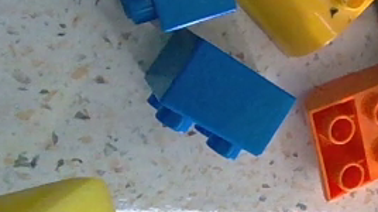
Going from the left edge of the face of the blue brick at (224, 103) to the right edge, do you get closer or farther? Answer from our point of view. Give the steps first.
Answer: Normal (right, down, forward): [0.19, 0.23, -0.96]
Result: farther
